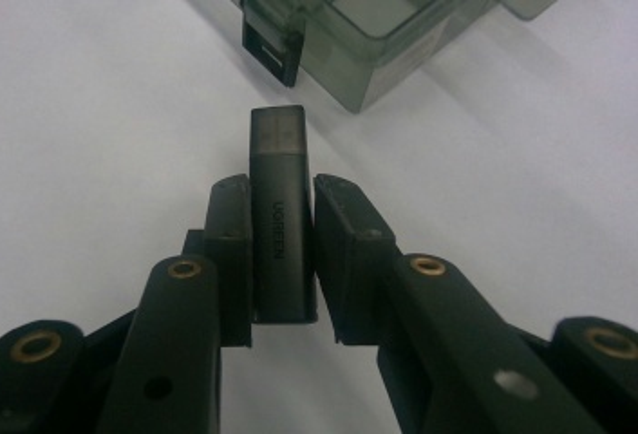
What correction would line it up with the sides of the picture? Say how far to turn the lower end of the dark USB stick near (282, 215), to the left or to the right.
turn it to the left by 3°
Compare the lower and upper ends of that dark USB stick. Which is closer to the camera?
the lower end
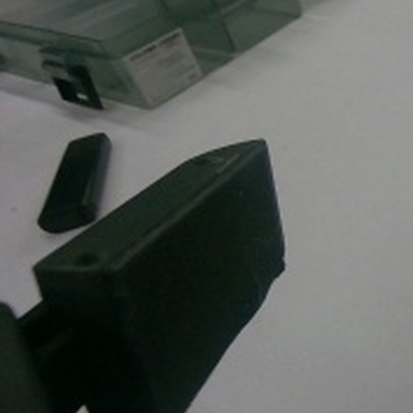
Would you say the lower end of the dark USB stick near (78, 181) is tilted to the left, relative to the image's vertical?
yes
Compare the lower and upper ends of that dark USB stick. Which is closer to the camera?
the lower end
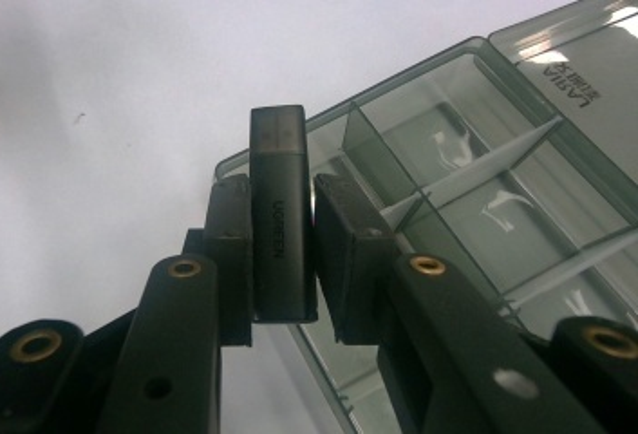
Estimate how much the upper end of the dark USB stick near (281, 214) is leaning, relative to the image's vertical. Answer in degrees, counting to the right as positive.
-2
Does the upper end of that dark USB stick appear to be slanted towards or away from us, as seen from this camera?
away from us
